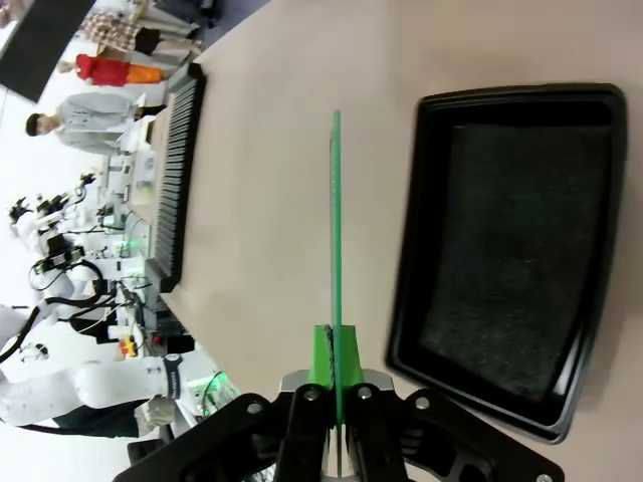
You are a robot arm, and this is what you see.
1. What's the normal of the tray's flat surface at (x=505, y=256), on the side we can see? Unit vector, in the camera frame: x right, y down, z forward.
x=-0.78, y=-0.05, z=-0.62
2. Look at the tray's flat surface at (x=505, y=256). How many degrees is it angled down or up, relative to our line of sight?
1° up
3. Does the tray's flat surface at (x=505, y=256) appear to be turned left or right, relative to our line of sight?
left
